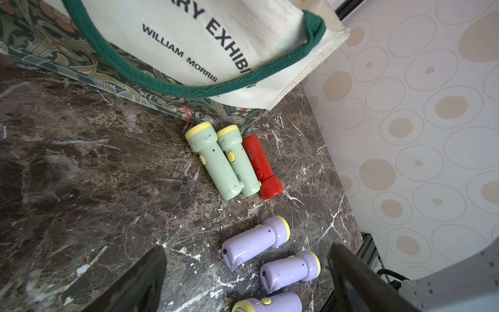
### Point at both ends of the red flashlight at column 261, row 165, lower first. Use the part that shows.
column 274, row 196 and column 248, row 136

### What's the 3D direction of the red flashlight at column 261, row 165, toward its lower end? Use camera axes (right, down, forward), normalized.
(0.42, 0.89, -0.19)

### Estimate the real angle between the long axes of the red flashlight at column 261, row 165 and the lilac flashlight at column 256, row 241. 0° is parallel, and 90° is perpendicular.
82 degrees

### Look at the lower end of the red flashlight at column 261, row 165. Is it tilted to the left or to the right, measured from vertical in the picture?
right

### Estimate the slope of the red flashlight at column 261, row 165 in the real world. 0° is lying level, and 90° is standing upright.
5 degrees

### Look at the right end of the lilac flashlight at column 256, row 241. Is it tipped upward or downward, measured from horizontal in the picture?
up

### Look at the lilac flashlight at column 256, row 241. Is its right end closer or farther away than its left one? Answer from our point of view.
farther away

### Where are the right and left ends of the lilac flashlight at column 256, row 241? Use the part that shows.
column 288, row 224 and column 222, row 258

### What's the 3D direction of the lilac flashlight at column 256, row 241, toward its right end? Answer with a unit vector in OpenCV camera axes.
(0.77, -0.08, 0.64)

